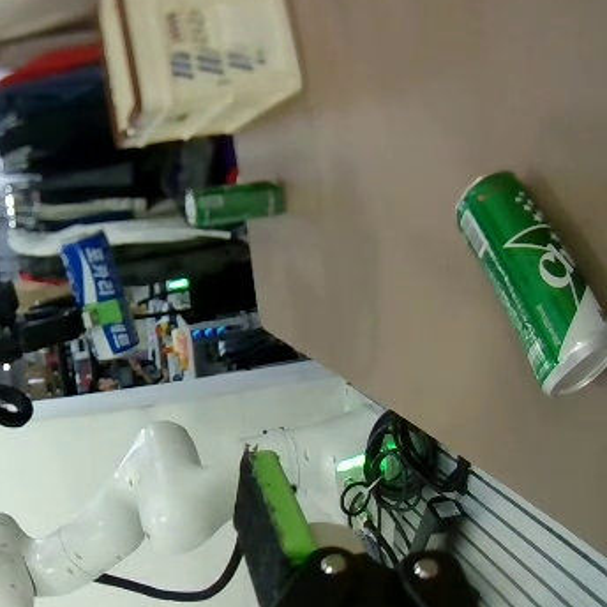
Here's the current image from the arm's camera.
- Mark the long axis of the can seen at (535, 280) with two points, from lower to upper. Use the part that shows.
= (586, 384) and (476, 181)
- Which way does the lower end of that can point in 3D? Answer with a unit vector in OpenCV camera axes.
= x=0.27, y=0.79, z=-0.55
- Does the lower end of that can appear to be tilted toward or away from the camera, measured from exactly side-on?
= toward
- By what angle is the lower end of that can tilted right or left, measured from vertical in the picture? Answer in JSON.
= {"direction": "right", "degrees": 28}
